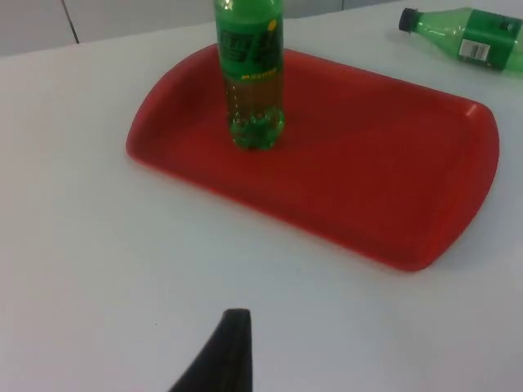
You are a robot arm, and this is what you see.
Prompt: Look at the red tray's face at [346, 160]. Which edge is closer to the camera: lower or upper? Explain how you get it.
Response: Normal (right, down, forward): x=-0.03, y=-0.65, z=-0.76
Result: lower

